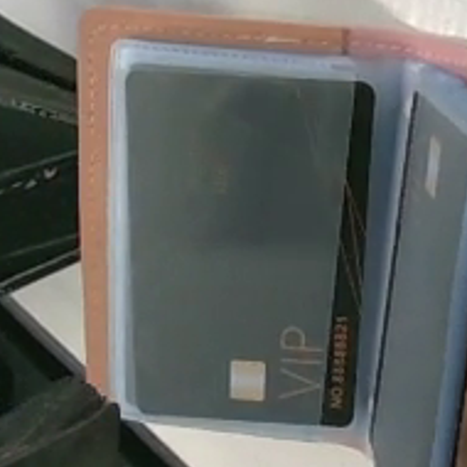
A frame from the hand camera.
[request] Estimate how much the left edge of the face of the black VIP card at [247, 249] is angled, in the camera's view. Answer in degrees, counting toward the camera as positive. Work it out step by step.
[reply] Normal (right, down, forward): (-0.08, 0.33, -0.94)
Result: -4
